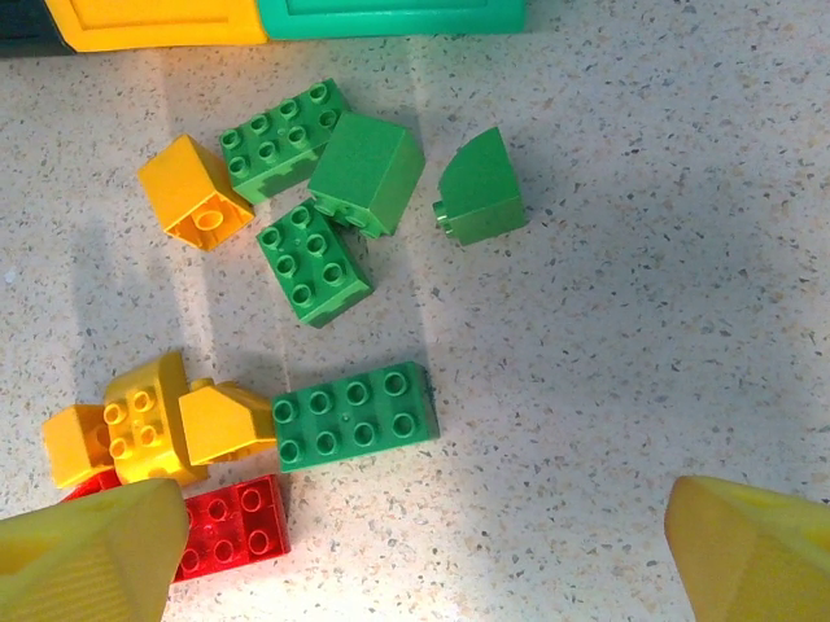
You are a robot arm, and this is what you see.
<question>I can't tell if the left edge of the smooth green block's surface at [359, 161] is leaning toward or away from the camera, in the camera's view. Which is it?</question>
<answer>Away from the camera.</answer>
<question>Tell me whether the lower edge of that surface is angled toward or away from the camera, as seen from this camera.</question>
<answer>Toward the camera.</answer>
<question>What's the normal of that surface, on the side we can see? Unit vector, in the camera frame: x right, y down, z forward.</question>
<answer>x=-0.25, y=-0.20, z=-0.95</answer>
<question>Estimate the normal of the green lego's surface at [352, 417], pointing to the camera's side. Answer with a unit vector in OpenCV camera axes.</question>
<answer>x=-0.24, y=-0.22, z=-0.95</answer>
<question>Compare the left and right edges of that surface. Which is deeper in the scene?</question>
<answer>The left edge.</answer>
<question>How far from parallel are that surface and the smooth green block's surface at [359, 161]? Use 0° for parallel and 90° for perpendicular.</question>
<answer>1°.</answer>
